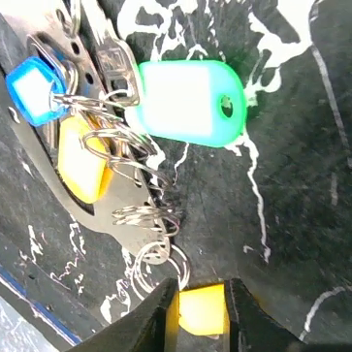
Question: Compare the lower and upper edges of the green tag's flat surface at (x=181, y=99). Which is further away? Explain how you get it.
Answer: Normal (right, down, forward): (-0.75, 0.27, -0.61)
Result: Lower

